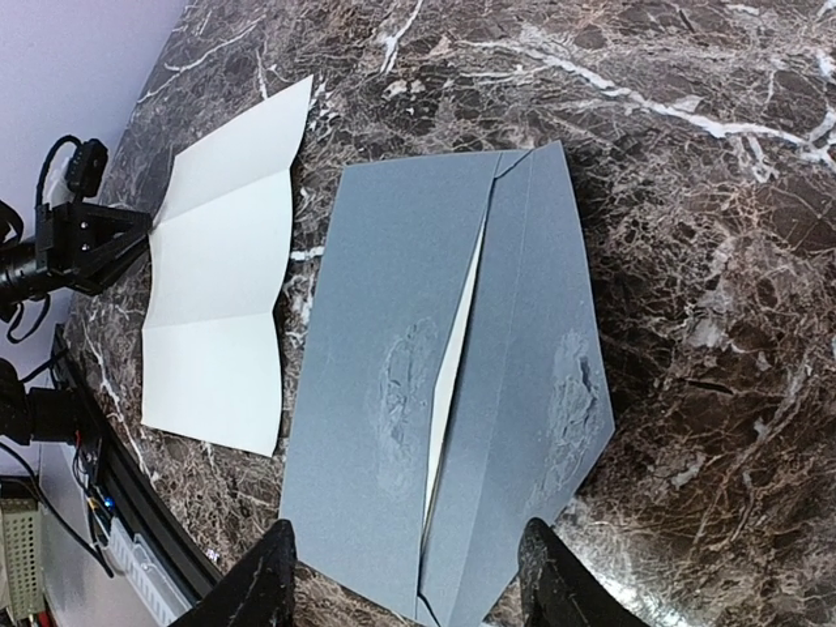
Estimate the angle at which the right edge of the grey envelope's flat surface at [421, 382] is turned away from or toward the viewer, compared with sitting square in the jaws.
Toward by 31°.
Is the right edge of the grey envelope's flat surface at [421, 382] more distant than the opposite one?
Nope.
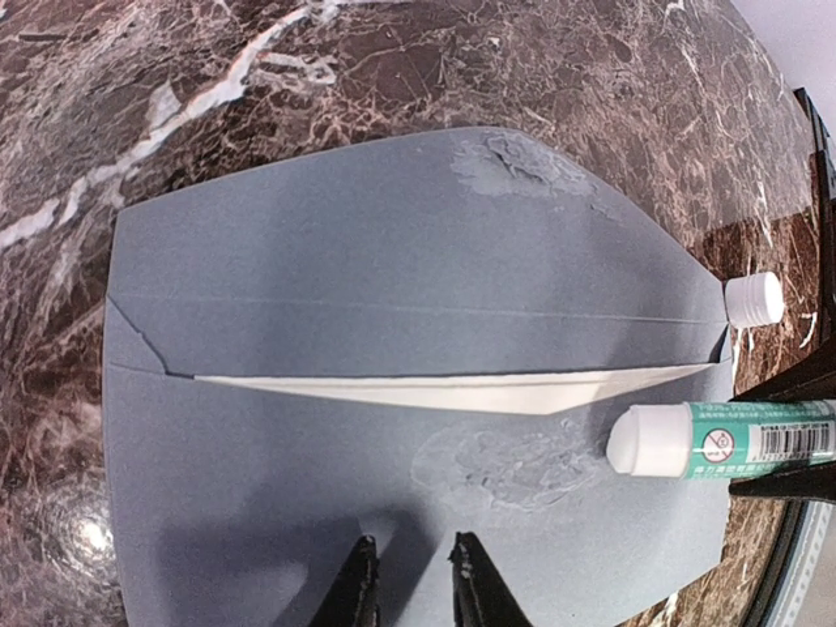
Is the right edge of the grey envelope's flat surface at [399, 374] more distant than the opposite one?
Yep.
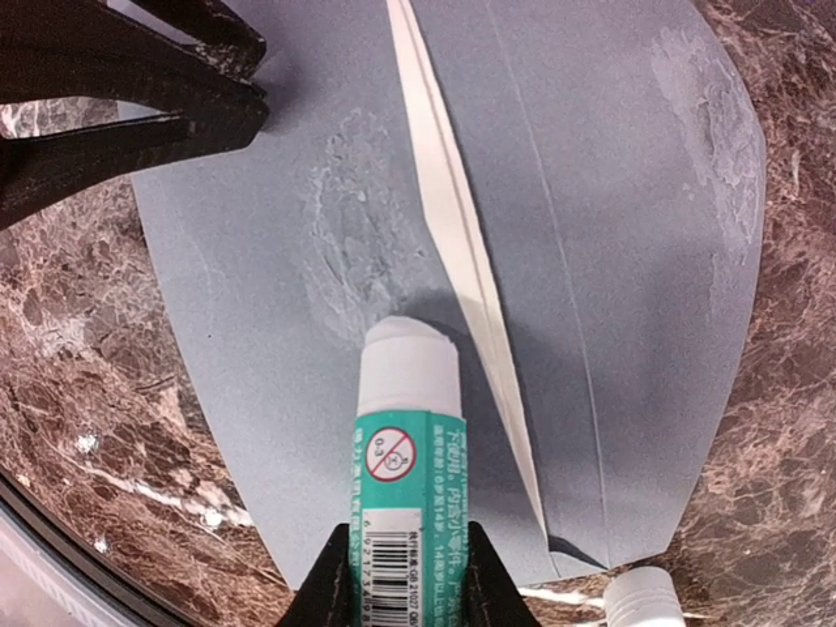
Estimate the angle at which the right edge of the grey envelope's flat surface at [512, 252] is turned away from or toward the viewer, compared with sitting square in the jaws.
Toward by 11°.
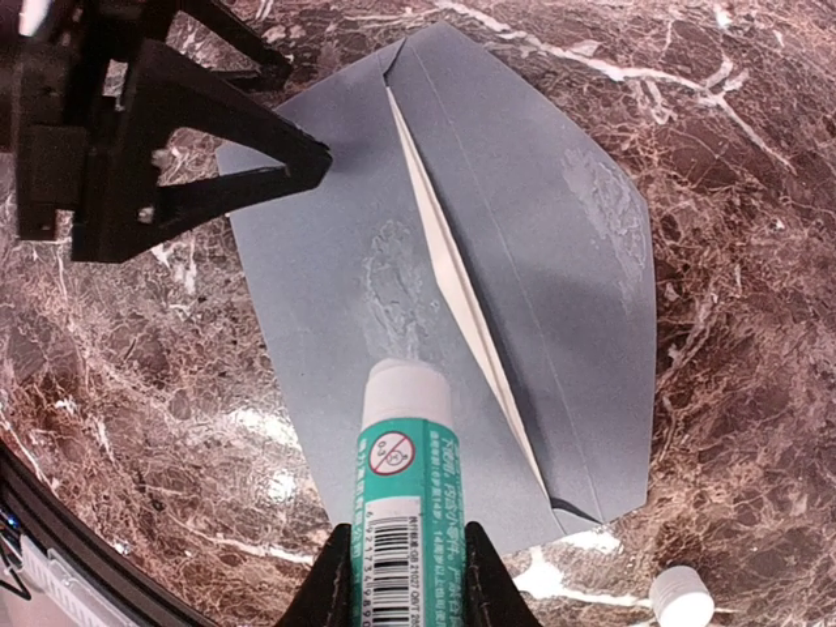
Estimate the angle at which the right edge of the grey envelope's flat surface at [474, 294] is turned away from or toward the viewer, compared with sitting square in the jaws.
Toward by 15°.
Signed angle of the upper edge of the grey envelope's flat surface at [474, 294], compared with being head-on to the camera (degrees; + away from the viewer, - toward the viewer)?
4
